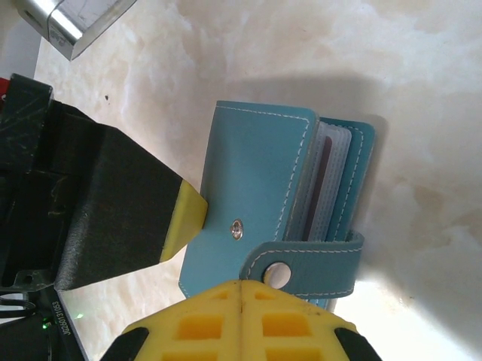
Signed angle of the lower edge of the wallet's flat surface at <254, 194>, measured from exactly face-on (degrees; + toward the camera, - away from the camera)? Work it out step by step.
Normal (right, down, forward): x=-0.77, y=-0.09, z=-0.63
Result: 5
